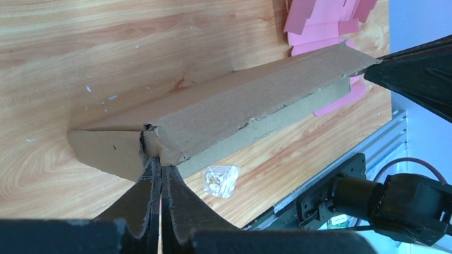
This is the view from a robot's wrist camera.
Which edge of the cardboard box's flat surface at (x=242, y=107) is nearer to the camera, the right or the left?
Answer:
The left edge.
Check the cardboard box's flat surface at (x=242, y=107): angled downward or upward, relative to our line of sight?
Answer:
Upward.
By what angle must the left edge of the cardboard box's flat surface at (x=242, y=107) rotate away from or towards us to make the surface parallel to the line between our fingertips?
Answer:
Turn it away from us by 7 degrees.
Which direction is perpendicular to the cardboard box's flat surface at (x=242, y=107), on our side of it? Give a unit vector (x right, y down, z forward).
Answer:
x=0.28, y=-0.68, z=-0.67
